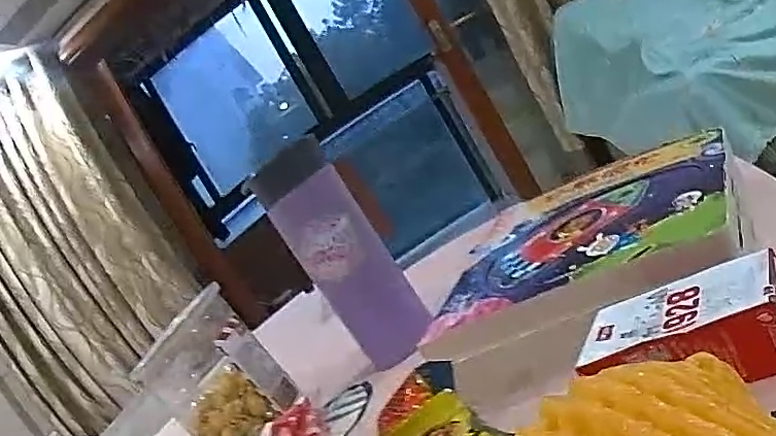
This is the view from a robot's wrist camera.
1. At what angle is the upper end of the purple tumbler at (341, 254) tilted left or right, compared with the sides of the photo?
Left by 32 deg
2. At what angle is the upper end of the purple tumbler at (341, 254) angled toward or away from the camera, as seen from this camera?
Toward by 3 deg
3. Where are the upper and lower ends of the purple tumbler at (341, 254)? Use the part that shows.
(279, 152) and (408, 356)
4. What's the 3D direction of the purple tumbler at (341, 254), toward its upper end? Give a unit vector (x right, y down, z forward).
[-0.53, -0.84, -0.05]
